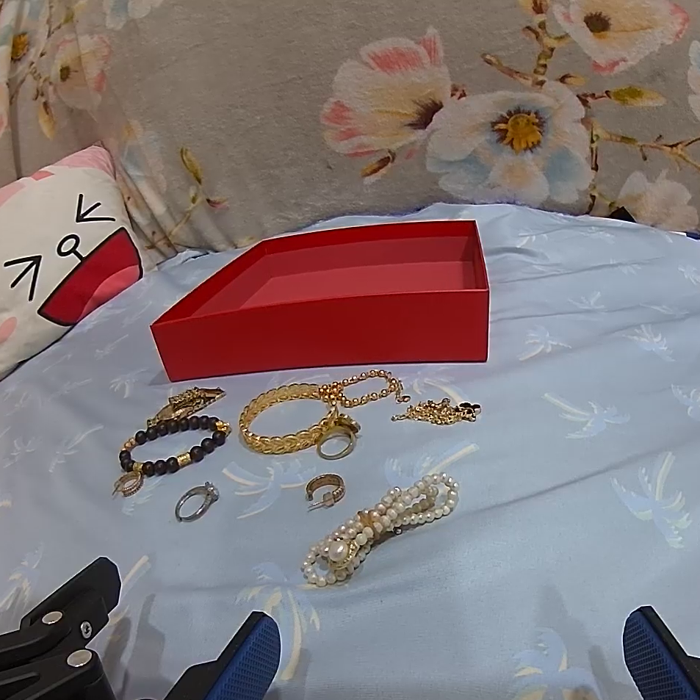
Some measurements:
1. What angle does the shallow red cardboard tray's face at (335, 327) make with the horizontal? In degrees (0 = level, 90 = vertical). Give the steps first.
Normal (right, down, forward): x=-0.18, y=0.46, z=-0.87
Up: x=-0.15, y=-0.89, z=-0.42
Result: 89°
